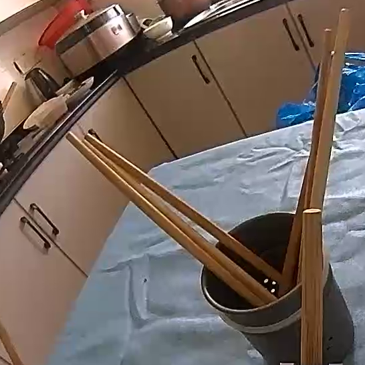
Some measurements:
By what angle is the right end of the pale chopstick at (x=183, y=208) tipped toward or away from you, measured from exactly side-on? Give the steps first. Ends: right (x=282, y=279); left (x=86, y=136)
Axis, left to right (right, down, forward): (0.80, 0.59, 0.04)
Result: Away by 5°
